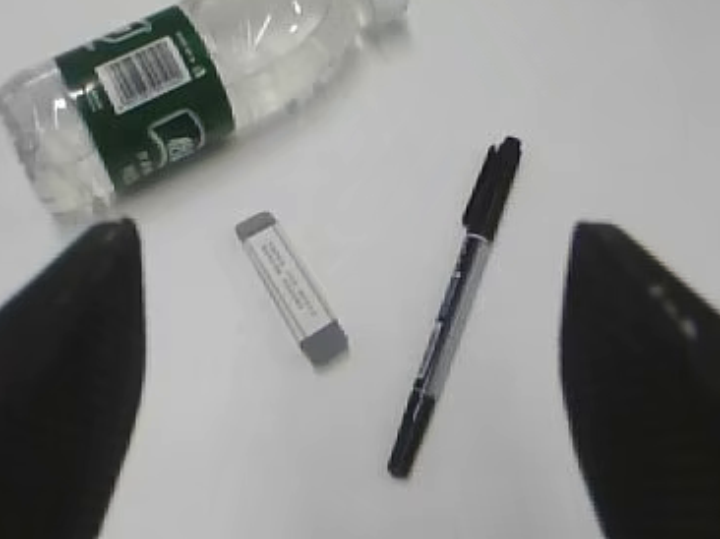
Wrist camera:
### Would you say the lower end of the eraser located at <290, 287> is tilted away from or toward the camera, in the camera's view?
toward

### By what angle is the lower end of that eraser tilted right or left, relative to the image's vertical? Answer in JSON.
{"direction": "right", "degrees": 31}

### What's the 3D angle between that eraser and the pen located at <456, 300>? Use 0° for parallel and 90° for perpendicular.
53°

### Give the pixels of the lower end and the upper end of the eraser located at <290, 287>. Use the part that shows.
<333, 359> and <248, 217>

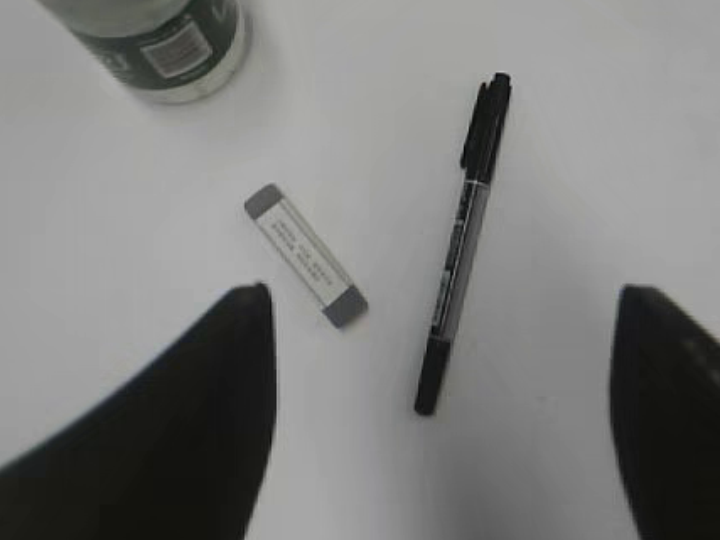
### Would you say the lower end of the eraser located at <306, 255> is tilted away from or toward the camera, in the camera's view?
toward

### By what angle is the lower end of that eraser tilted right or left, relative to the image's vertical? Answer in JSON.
{"direction": "right", "degrees": 39}

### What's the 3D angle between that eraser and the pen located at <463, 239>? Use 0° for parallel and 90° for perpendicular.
53°

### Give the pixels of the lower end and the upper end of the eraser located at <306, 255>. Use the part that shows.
<356, 317> and <257, 193>

